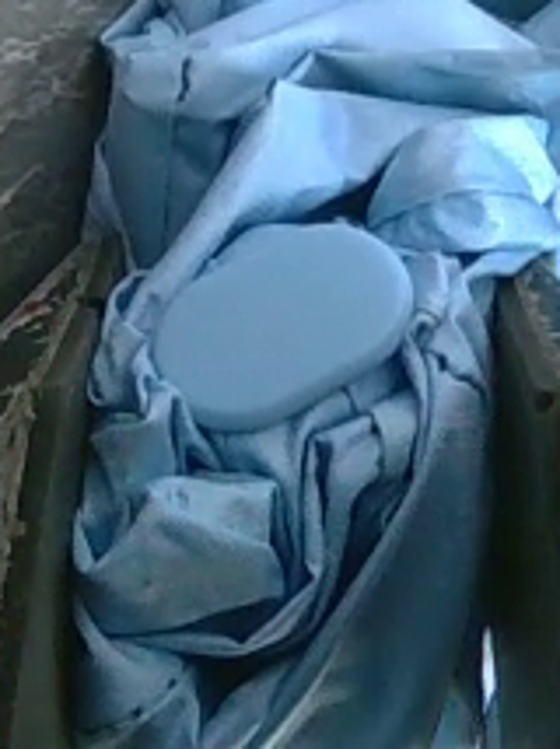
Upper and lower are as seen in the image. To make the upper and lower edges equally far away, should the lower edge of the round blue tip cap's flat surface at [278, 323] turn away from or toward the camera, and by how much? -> turn it 29° away from the camera
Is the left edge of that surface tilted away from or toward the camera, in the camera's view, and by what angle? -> 10° away
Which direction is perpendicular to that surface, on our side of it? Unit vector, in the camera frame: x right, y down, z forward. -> [-0.15, -0.45, -0.88]
